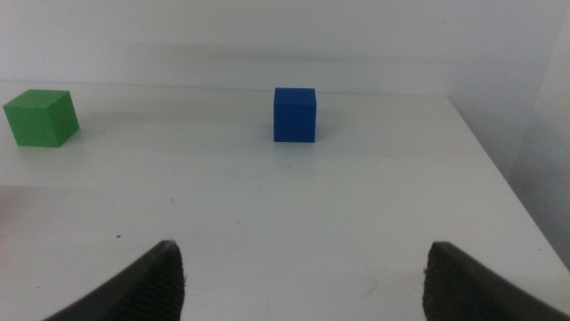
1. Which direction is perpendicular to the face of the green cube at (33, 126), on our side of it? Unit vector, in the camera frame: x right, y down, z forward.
[-0.03, 0.53, -0.85]
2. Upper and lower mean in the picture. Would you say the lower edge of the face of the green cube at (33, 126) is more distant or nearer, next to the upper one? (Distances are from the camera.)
more distant
